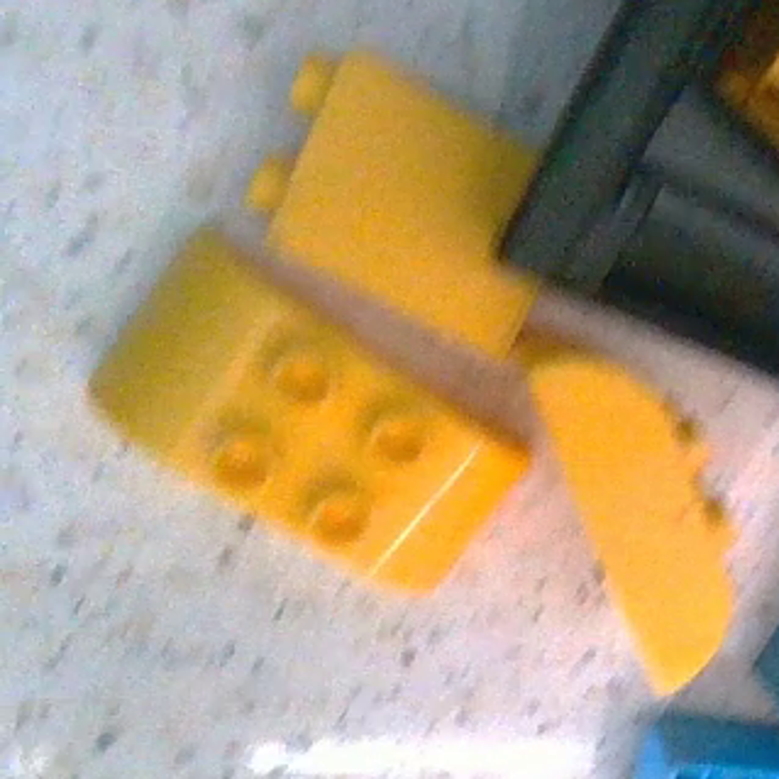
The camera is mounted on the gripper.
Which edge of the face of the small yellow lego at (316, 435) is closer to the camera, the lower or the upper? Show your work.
Normal (right, down, forward): (-0.05, 0.20, -0.98)
Result: the upper edge
